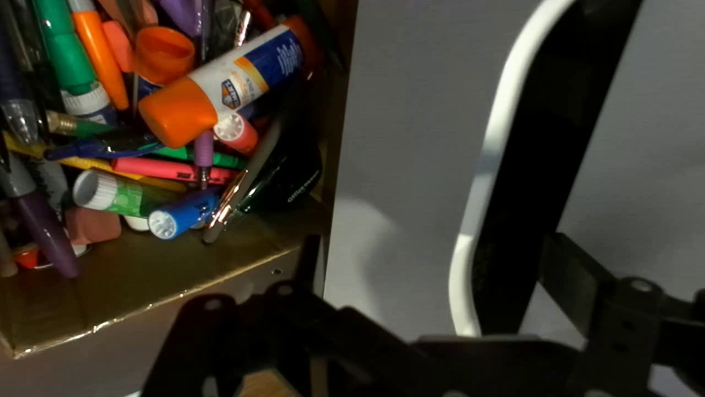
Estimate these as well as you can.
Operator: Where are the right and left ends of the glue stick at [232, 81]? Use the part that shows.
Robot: [311, 36] and [150, 128]
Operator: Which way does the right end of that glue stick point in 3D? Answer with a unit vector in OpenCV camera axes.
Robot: x=0.68, y=-0.59, z=0.43
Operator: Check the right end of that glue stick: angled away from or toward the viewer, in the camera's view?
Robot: Away.
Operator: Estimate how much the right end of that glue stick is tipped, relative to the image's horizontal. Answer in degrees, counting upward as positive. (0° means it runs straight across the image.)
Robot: 30
